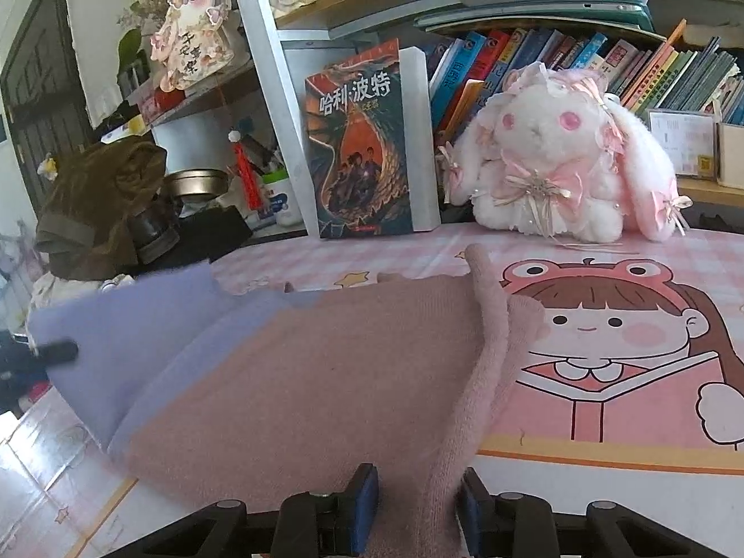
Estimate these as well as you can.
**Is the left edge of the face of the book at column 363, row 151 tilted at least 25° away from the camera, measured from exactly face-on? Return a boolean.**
True

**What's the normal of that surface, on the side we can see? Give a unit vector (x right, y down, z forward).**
(-0.71, 0.20, -0.68)

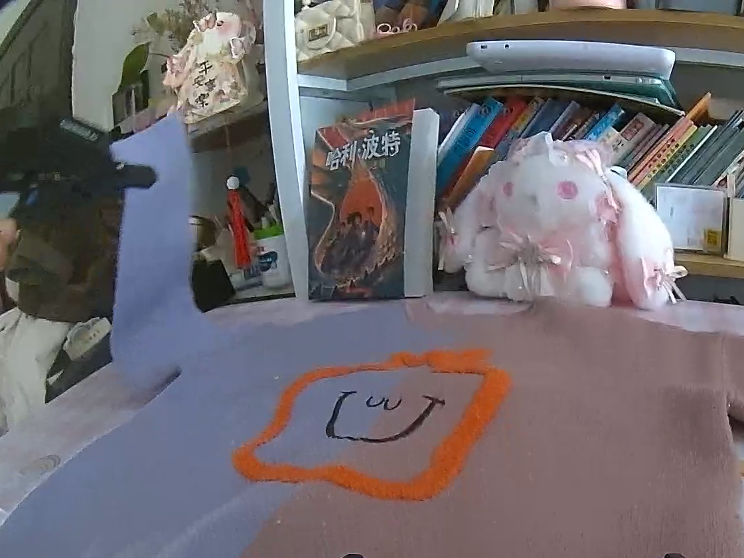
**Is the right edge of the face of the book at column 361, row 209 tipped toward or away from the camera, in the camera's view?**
Toward the camera.

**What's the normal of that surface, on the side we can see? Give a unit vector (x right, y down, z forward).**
(-0.69, -0.01, -0.72)

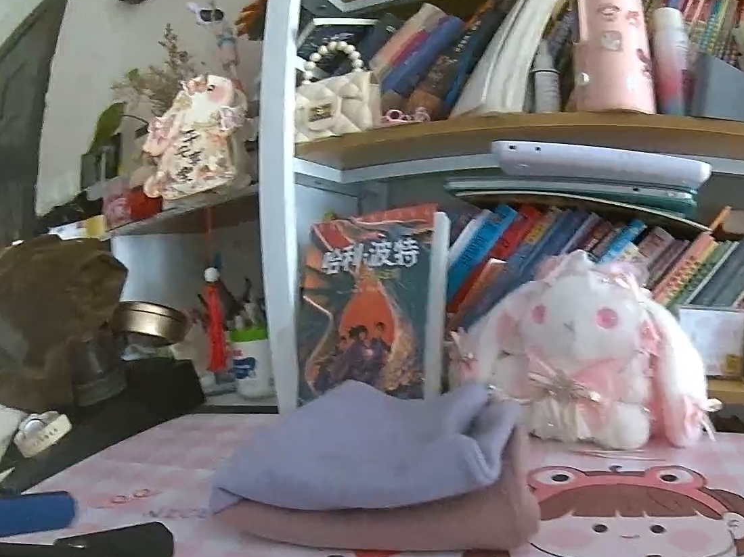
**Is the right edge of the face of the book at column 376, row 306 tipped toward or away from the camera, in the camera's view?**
Toward the camera.

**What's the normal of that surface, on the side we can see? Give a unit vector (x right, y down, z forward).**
(-0.58, -0.22, -0.78)

